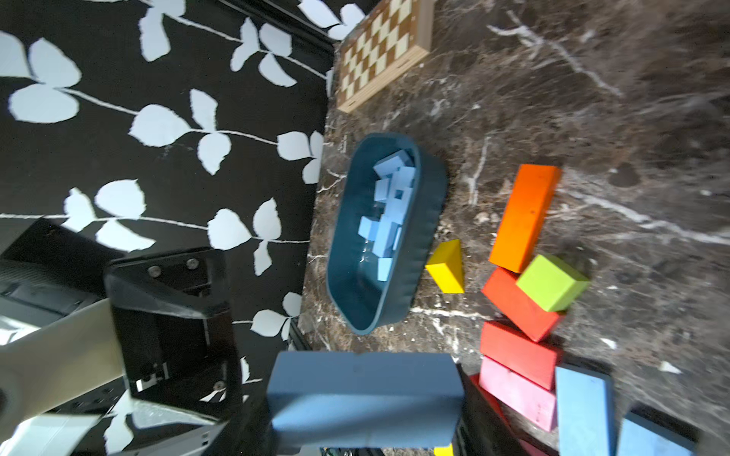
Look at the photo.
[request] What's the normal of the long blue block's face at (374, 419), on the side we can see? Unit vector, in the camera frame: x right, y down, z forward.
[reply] (0.01, 0.39, -0.92)
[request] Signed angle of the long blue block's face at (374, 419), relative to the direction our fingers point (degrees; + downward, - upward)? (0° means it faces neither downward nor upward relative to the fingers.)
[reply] -2
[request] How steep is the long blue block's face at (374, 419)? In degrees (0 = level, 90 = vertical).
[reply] 64 deg
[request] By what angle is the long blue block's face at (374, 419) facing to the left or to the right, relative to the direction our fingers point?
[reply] right by 1 deg
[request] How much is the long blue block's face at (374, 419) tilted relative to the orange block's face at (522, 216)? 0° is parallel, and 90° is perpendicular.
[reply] 64 deg
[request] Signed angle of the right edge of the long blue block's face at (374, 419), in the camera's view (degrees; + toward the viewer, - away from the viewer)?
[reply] -4
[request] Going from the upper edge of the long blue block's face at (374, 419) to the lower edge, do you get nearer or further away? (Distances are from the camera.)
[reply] further away
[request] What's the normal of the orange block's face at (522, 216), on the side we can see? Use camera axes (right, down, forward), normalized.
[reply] (-0.84, -0.12, -0.54)
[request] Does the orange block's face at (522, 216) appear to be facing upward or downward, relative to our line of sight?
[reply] up
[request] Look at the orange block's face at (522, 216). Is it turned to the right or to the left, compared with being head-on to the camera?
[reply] left
